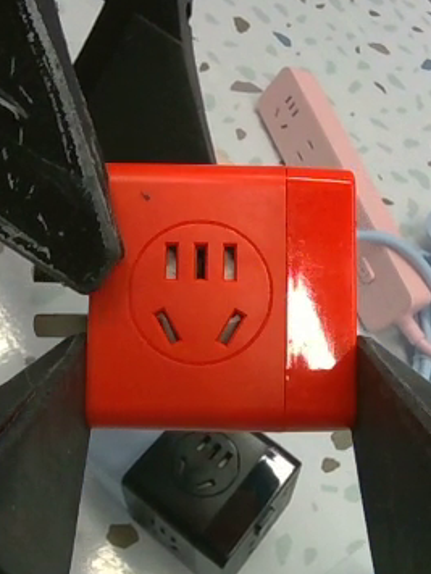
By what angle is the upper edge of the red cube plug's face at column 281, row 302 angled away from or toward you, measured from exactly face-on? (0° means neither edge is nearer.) Away from me by 4 degrees.
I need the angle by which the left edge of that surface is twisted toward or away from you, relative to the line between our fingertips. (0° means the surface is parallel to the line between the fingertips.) Toward me by 2 degrees.
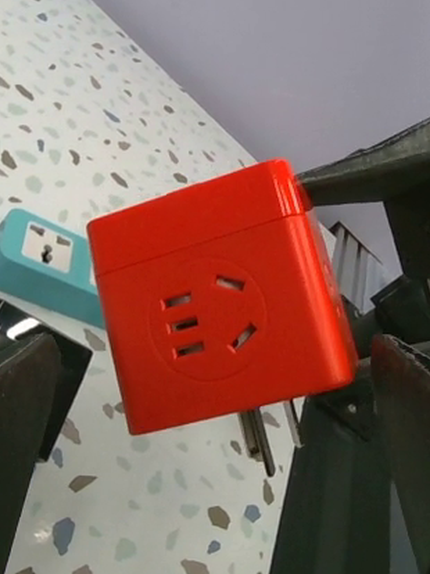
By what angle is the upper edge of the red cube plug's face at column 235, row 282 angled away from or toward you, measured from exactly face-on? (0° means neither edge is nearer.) Away from me by 4 degrees.
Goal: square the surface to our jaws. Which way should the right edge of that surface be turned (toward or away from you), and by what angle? Turn it away from me by 13 degrees.
